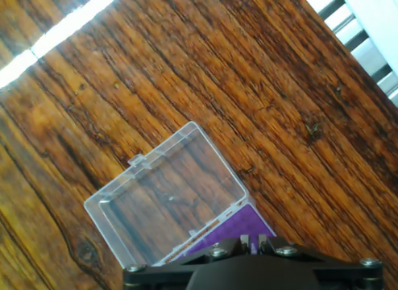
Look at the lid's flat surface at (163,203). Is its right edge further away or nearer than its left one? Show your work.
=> Normal (right, down, forward): x=-0.15, y=0.01, z=-0.99
Result: Nearer
